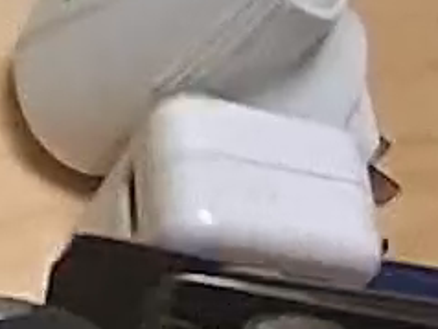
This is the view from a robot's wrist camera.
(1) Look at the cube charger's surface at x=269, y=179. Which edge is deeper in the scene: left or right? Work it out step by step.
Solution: Normal (right, down, forward): (0.40, -0.53, -0.75)
Result: Right.
